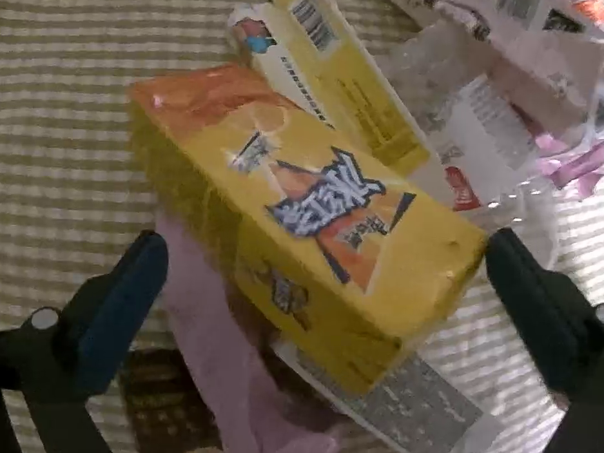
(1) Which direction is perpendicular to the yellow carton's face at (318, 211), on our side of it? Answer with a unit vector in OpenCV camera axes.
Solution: x=0.06, y=-0.60, z=-0.80
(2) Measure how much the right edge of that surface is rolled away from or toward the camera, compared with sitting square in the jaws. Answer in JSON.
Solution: {"direction": "away", "degrees": 5}
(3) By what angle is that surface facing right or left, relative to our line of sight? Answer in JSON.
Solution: {"direction": "right", "degrees": 7}
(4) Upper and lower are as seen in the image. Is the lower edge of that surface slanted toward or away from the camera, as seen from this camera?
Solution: Toward.
